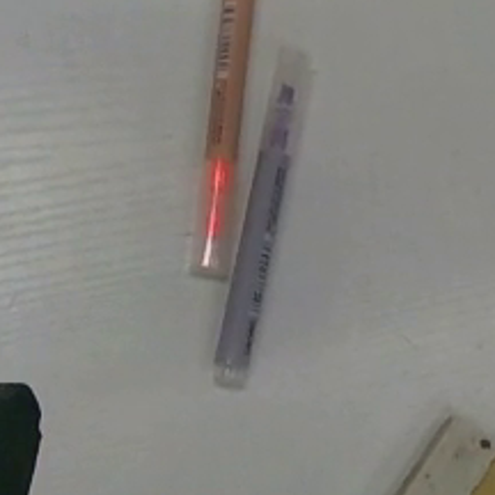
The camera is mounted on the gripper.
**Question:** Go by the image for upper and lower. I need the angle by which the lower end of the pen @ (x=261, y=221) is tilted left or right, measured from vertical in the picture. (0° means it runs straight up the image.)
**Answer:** Left by 12°

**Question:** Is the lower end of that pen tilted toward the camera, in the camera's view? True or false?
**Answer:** True

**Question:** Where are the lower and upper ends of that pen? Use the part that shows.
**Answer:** (x=227, y=386) and (x=297, y=51)

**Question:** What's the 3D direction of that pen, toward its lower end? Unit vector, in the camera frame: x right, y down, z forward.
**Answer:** [-0.20, 0.94, -0.27]

